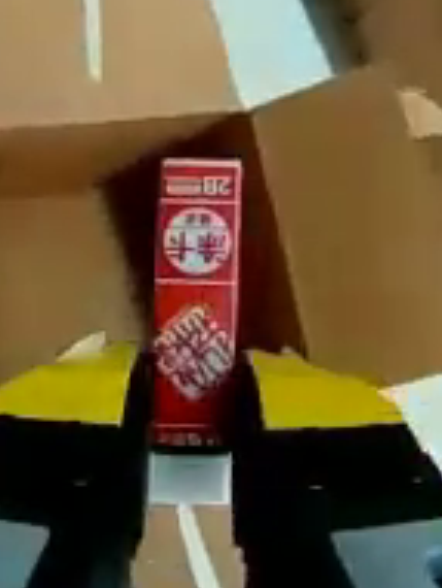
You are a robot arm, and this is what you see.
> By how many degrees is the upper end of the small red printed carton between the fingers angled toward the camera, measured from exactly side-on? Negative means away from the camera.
-3
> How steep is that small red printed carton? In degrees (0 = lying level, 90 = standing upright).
4 degrees
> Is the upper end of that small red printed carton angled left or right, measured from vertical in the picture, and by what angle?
3 degrees right
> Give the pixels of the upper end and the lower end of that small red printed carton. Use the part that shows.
column 200, row 160 and column 187, row 451
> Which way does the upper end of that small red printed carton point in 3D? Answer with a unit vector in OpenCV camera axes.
x=0.03, y=-1.00, z=0.08
